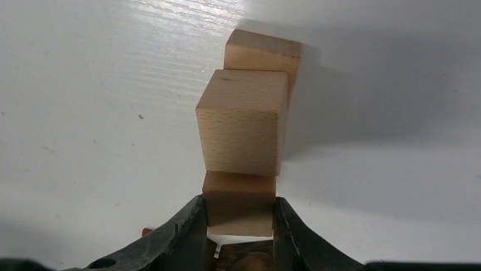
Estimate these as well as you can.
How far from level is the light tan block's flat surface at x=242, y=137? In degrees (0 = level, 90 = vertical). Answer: 1°.
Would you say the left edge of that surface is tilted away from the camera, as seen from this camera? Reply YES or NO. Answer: YES
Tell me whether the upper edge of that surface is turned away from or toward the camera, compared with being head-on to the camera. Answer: Toward.
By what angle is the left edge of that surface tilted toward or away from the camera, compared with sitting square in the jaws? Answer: 9° away.
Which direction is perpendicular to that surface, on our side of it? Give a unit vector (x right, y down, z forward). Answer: [-0.19, 0.62, -0.76]
